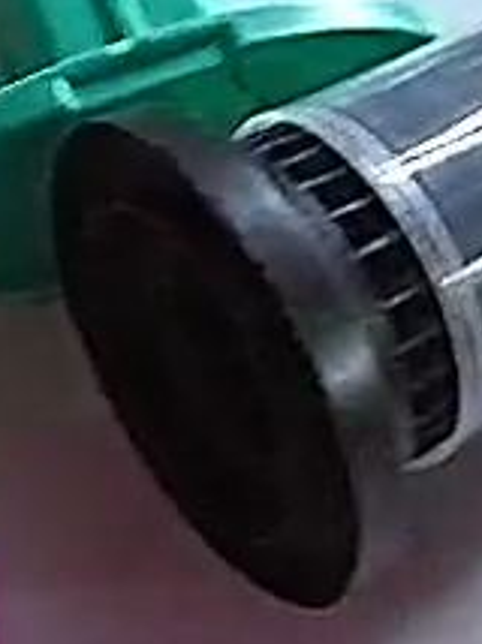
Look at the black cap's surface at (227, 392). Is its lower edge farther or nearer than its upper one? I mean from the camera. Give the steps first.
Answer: Normal (right, down, forward): [-0.76, 0.41, -0.50]
Result: farther
